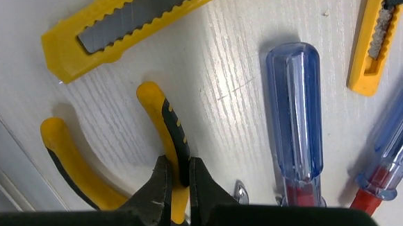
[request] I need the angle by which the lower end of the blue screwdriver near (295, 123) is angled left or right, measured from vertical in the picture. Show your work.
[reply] Ends: lower (300, 205); upper (290, 42)
Result: 4° right
